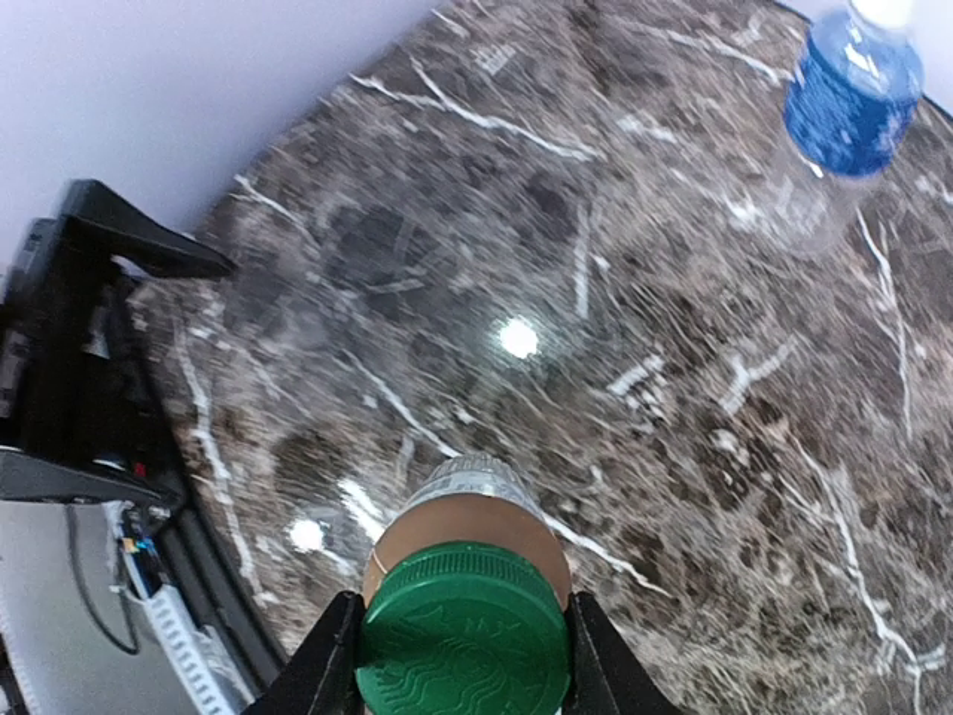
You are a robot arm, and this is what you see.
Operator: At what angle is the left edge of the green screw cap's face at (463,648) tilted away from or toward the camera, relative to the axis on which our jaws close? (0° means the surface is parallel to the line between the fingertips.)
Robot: away by 3 degrees
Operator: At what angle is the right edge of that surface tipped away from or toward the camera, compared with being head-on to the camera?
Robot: toward by 4 degrees
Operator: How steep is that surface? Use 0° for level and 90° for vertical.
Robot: 17 degrees
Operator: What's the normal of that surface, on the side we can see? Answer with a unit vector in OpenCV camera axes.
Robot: [-0.04, -0.11, -0.99]
